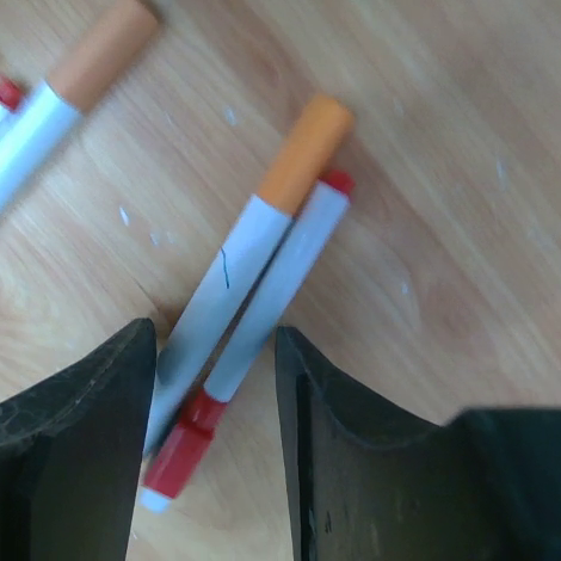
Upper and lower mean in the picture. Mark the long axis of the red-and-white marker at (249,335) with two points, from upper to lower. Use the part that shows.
(344,173) and (148,507)
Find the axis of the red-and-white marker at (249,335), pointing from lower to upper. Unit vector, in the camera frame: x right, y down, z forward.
[0.50, -0.85, -0.17]
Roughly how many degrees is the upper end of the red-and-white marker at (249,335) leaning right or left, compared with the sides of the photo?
30° right
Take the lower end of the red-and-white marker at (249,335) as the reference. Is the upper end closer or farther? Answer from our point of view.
closer
